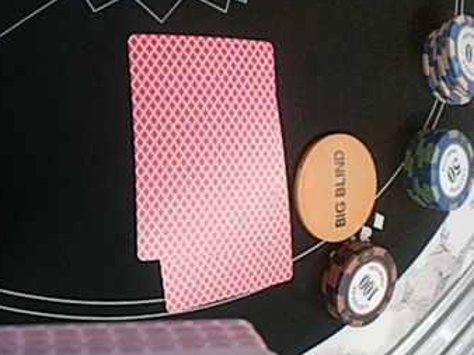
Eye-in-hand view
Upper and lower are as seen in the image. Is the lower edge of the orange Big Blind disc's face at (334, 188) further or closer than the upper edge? further
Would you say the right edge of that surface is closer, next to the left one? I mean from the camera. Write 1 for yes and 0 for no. 0
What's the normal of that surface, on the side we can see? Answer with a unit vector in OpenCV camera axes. x=0.44, y=0.10, z=-0.89
